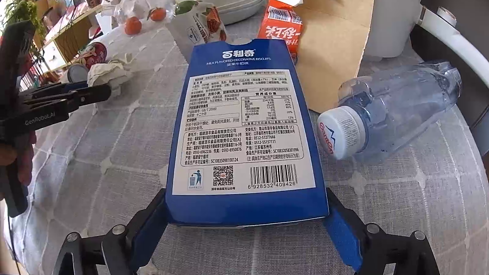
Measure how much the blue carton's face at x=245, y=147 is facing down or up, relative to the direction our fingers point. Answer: 44° up.
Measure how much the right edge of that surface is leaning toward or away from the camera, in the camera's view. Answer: 5° toward.
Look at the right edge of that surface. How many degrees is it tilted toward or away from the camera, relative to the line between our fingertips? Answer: 4° toward.
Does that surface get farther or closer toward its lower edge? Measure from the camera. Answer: Closer.
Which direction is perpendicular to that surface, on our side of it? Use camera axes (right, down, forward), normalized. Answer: [-0.07, -0.49, -0.87]
